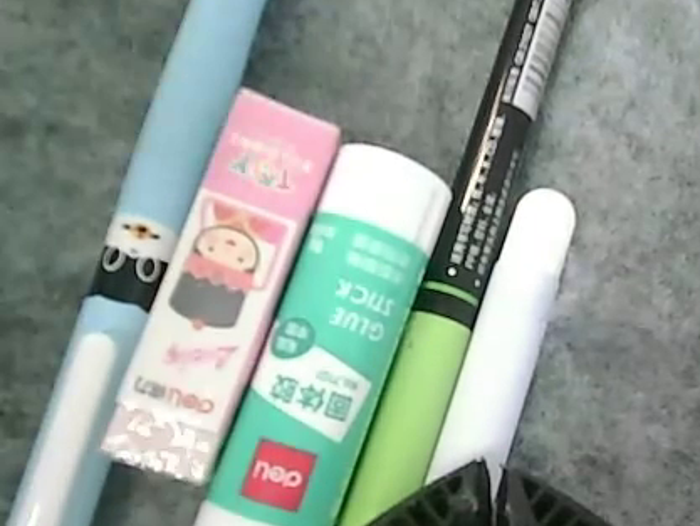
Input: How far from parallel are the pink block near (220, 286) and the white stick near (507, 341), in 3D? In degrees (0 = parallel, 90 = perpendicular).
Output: 1°
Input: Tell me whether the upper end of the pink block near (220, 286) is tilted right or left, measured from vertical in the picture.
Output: Right
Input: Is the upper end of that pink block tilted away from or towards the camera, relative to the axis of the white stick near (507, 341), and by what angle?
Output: 0°
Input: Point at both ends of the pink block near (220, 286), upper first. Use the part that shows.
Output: (285, 104) and (152, 473)
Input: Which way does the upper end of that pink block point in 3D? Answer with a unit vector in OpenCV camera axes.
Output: (0.33, -0.93, 0.14)
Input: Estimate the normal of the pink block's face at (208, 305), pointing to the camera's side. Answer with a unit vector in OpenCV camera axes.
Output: (-0.10, -0.18, -0.98)
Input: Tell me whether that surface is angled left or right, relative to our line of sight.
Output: Left
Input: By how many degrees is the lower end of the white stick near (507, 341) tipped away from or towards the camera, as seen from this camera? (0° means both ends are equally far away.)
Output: Towards by 6°
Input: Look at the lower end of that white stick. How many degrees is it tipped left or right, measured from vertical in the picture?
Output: Left by 17°
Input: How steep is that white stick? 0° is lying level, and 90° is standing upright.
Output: 3°
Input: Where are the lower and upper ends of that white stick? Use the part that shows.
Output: (460, 491) and (553, 190)
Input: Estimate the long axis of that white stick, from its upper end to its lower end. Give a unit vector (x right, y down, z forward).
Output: (-0.32, 0.94, -0.14)
